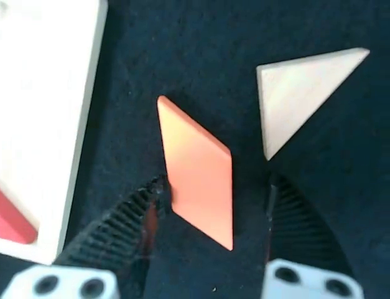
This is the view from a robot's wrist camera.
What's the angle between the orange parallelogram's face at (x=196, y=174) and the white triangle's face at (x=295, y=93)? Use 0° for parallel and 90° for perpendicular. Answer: 17°
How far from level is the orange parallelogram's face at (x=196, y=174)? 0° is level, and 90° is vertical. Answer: 18°
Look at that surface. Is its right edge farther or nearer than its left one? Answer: nearer
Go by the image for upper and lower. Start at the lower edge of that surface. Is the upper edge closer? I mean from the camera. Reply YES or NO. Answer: YES
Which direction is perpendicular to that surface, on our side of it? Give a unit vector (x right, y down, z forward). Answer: (-0.27, 0.49, -0.83)
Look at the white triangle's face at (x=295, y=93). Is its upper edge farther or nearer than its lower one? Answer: nearer
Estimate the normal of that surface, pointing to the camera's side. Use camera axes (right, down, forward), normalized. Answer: (0.00, 0.40, -0.92)
